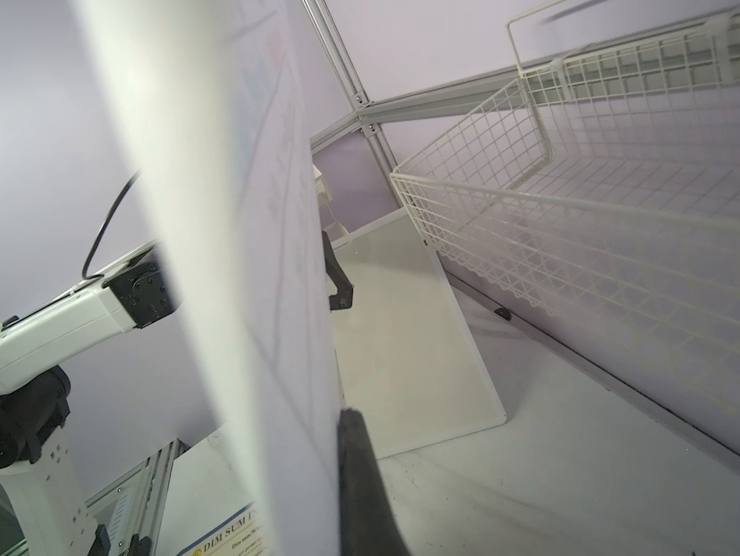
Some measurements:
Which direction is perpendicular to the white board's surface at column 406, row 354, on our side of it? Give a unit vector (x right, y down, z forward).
(-0.14, 0.31, -0.94)

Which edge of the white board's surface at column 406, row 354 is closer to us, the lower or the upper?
Upper.

